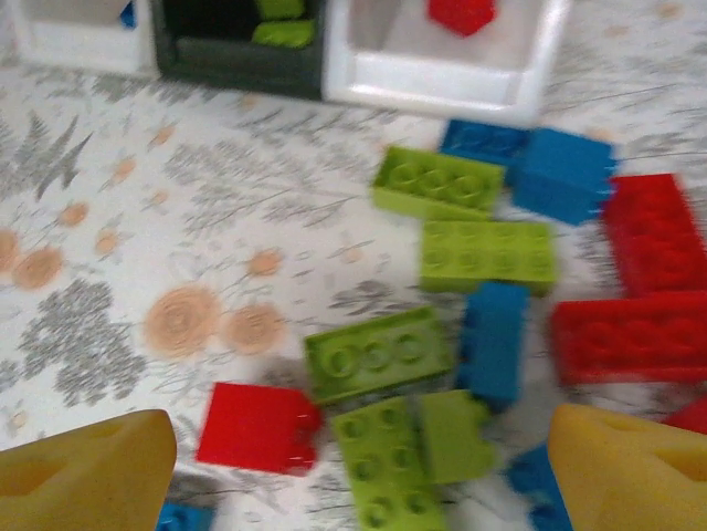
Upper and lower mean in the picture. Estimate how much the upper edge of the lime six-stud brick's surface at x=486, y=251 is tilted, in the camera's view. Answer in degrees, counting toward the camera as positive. -26
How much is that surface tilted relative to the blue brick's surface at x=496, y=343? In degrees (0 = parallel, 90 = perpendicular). 3 deg
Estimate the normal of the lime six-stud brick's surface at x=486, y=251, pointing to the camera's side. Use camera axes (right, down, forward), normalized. [-0.13, -0.41, -0.90]
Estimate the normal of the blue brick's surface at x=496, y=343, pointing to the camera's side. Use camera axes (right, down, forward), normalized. [-0.14, -0.46, -0.88]
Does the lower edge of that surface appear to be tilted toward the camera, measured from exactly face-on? yes
